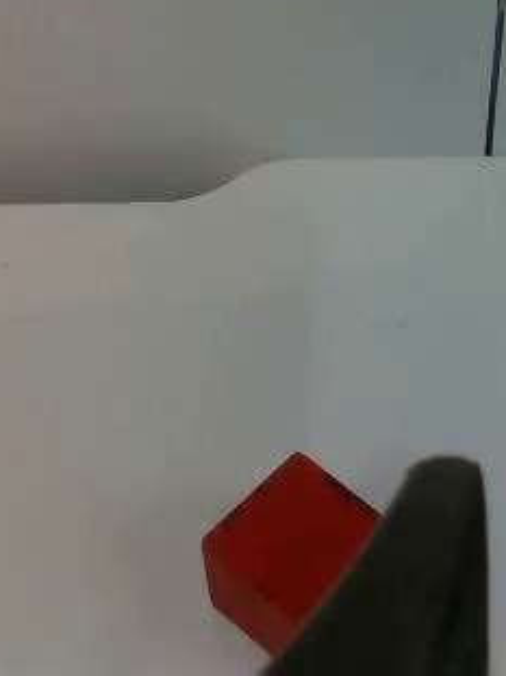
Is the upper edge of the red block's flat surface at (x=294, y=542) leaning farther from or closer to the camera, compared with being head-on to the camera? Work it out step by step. Normal (right, down, forward): x=-0.07, y=-0.62, z=-0.78
Result: farther from the camera
